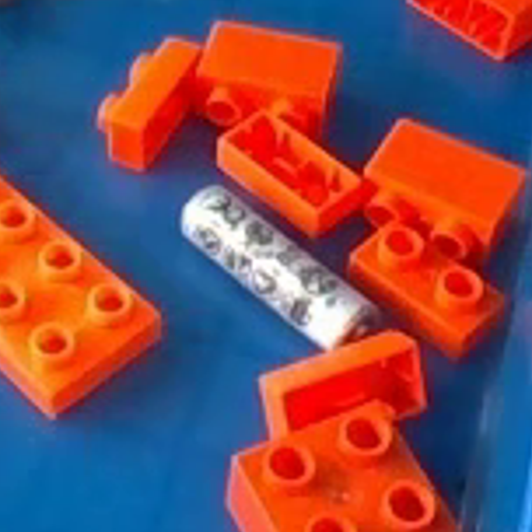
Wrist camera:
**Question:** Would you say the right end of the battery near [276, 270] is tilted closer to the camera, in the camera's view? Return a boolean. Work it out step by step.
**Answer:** Ends: right [365, 341]; left [187, 200]
Axis, left to right (right, down, forward): (0.70, 0.56, -0.44)
Result: true

